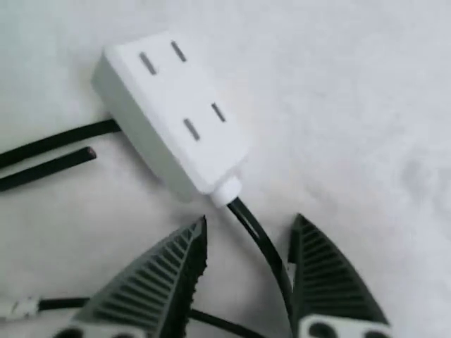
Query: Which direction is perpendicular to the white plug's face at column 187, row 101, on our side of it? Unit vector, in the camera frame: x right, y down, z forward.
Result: x=0.57, y=-0.33, z=-0.76
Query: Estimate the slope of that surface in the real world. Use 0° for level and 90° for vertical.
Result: 43°.
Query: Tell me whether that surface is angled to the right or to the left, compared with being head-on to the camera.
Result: Right.
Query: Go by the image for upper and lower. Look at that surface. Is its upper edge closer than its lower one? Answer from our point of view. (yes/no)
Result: No.
